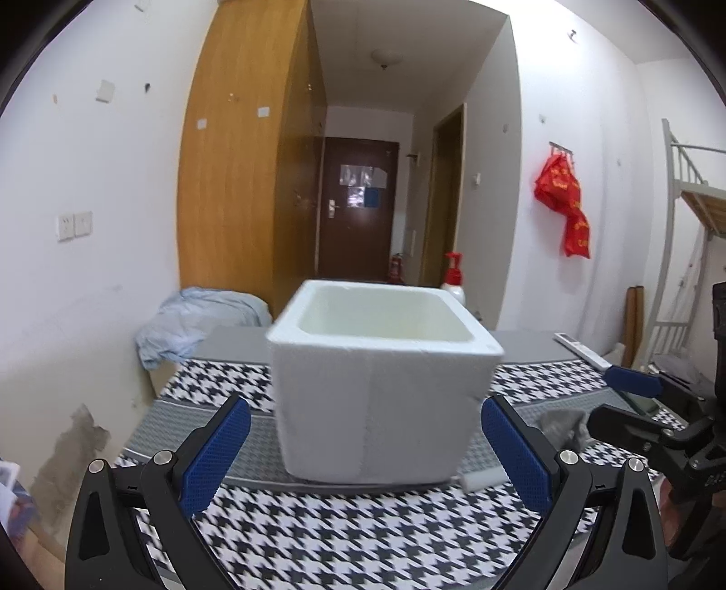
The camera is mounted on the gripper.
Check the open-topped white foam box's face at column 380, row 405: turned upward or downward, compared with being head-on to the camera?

down

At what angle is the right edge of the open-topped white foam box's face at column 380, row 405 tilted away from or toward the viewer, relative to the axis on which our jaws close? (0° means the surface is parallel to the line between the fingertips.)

1° away

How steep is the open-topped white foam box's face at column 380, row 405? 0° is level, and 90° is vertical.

89°

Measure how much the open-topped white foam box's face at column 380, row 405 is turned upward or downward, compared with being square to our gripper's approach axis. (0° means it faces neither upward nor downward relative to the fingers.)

6° down

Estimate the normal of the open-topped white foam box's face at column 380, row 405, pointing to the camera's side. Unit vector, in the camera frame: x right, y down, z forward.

x=0.02, y=0.29, z=-0.96

